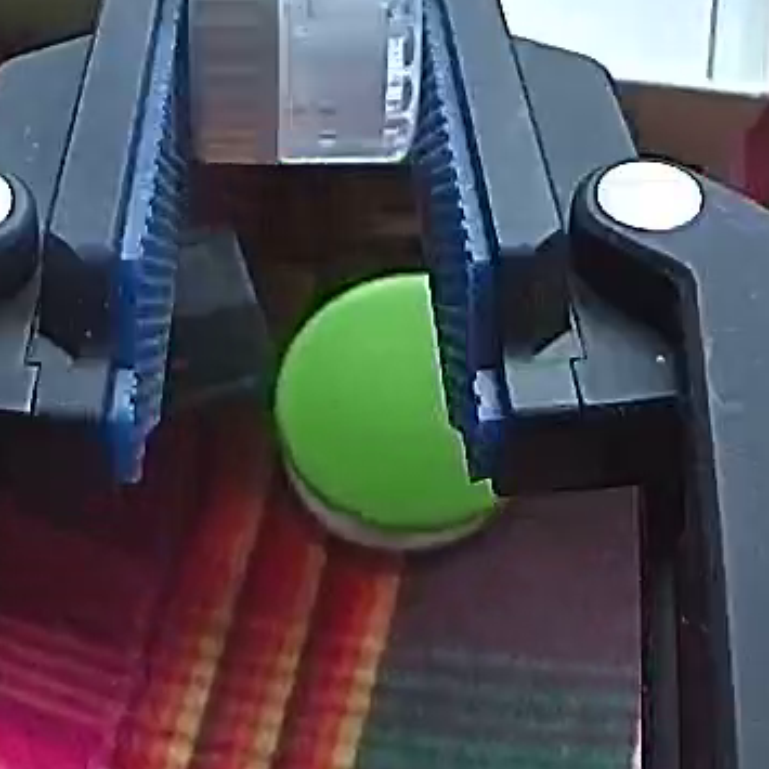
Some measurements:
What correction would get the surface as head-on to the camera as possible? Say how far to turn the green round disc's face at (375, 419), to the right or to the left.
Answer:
turn it left by 1°
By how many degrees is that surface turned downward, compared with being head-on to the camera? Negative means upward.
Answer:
-10
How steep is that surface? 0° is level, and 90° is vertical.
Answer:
1°
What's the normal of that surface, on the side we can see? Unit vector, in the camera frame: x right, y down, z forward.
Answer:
(0.02, -0.20, -0.98)
